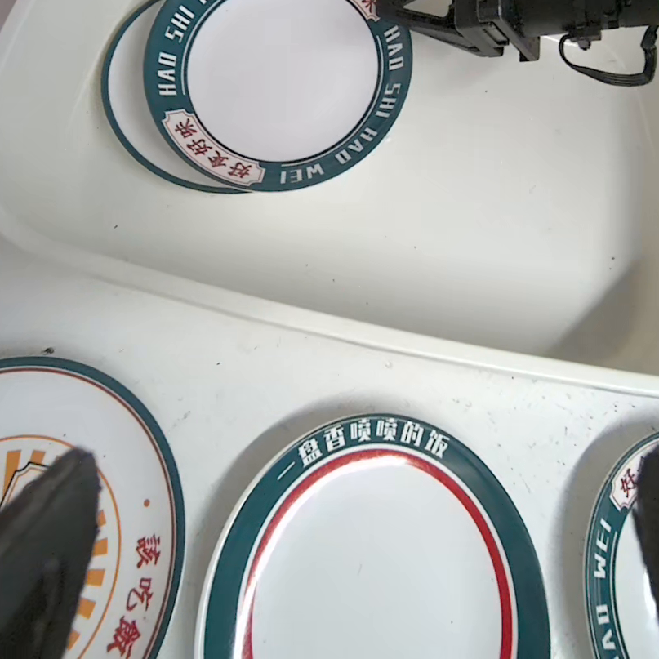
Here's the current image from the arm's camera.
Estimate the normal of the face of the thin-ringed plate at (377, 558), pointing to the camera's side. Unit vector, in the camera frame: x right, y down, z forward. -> x=0.13, y=-0.14, z=-0.98
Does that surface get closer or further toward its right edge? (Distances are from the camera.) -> further
